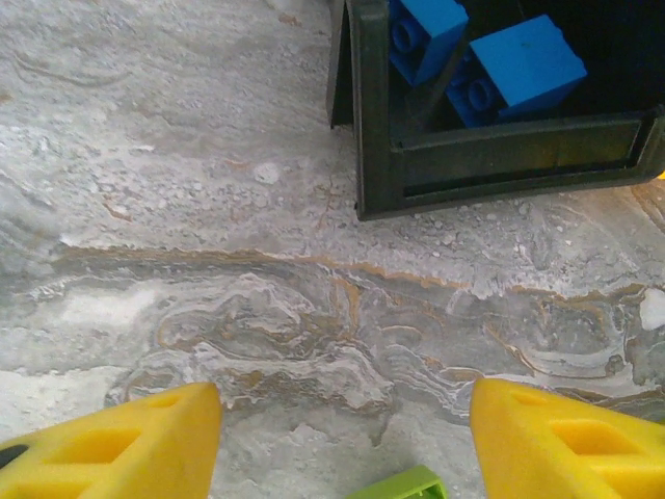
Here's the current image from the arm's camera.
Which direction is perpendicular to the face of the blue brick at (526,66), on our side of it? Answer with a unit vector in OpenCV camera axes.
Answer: [0.06, -0.24, -0.97]
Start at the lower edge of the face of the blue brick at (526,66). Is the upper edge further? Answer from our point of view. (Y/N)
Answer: Y
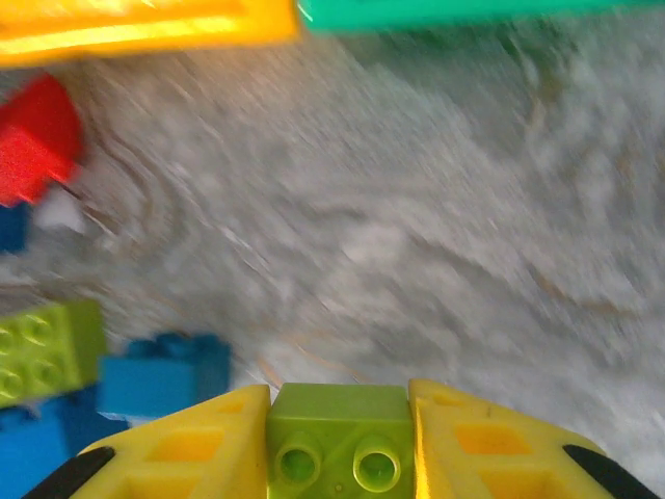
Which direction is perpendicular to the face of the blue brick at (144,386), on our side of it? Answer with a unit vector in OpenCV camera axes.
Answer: [-0.13, -0.08, -0.99]
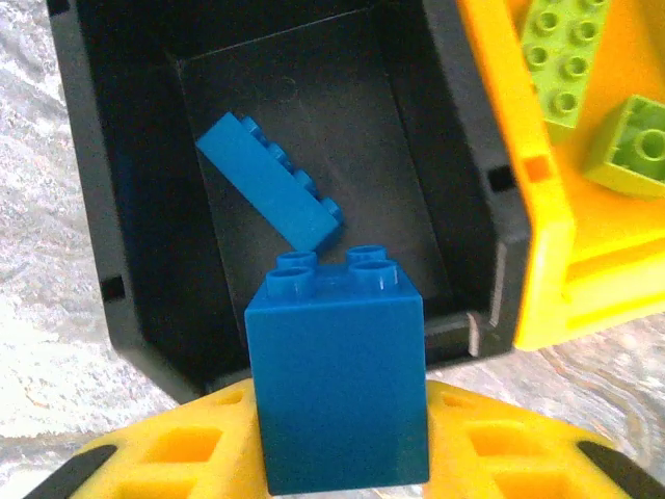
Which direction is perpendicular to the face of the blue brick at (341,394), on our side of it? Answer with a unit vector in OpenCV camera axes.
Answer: [-0.03, 0.12, -0.99]
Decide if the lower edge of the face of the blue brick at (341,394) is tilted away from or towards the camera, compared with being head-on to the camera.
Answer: away
